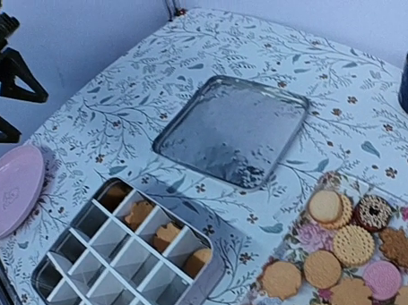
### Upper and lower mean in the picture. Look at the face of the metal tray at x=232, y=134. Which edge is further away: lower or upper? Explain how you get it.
Normal (right, down, forward): (-0.24, -0.62, -0.75)
Result: Upper.

